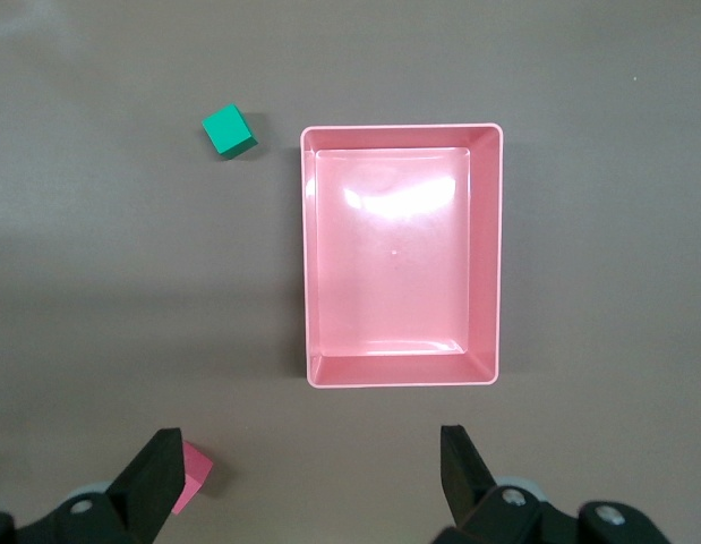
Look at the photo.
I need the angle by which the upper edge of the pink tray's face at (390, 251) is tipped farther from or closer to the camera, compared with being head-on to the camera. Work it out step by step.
Normal (right, down, forward): [0.00, 0.11, -0.99]
Result: closer to the camera by 4 deg

